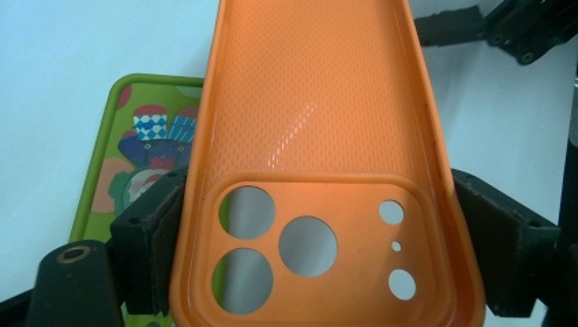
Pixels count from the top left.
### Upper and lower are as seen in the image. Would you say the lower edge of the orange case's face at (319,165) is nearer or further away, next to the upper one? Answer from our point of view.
nearer

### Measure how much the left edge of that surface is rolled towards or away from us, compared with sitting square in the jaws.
towards us by 1 degree

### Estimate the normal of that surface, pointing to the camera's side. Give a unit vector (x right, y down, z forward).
(0.02, -0.43, -0.90)

